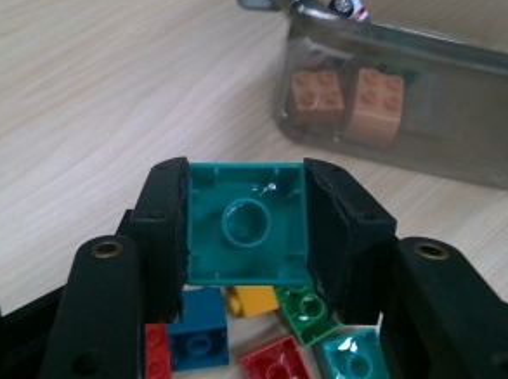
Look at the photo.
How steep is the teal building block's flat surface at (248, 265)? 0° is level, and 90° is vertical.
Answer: 9°
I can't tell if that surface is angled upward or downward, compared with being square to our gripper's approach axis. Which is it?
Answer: up
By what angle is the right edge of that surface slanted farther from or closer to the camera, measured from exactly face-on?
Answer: farther by 2°
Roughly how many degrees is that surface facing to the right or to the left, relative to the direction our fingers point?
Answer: left by 4°
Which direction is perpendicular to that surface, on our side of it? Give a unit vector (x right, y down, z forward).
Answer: (0.05, -0.19, -0.98)
